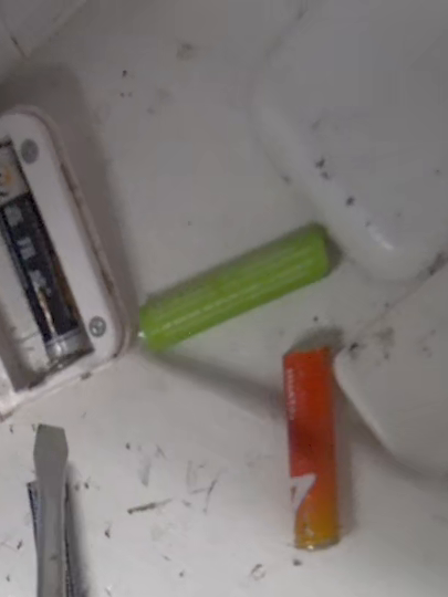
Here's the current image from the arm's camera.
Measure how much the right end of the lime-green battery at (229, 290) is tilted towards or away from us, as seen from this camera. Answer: 1° away
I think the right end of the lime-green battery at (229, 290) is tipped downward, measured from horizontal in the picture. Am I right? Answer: nope
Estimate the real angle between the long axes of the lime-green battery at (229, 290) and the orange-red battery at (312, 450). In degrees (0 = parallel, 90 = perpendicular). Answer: 78°
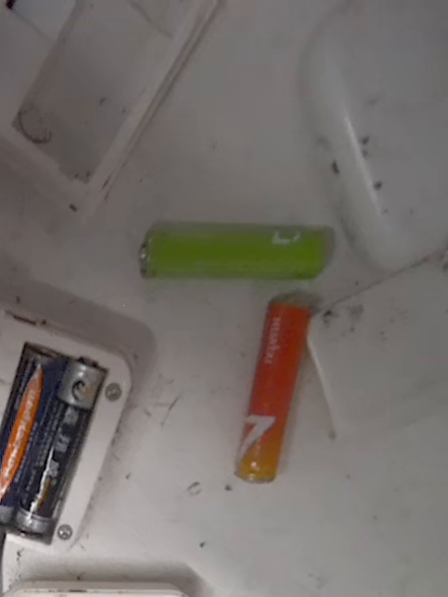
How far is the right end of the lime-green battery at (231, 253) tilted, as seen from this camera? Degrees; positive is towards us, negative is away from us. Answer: -13
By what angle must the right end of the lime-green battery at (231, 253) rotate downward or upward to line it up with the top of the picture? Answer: turn it 2° up
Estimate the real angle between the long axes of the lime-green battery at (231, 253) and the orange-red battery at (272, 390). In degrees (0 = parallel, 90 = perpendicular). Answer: 85°
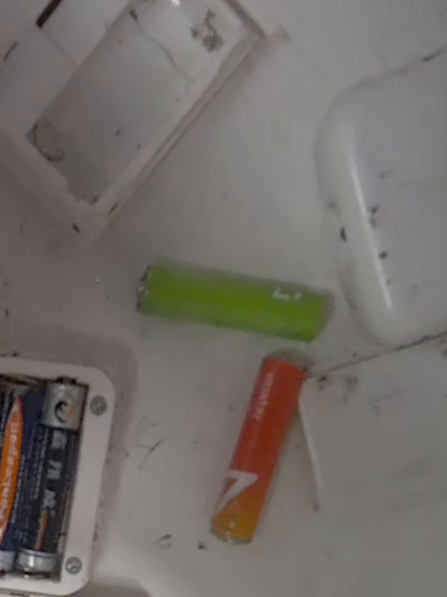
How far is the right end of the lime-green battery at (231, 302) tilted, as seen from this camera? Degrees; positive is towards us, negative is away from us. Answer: -13
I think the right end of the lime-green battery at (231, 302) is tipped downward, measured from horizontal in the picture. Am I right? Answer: yep
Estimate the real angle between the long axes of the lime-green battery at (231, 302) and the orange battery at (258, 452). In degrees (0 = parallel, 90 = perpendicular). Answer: 85°
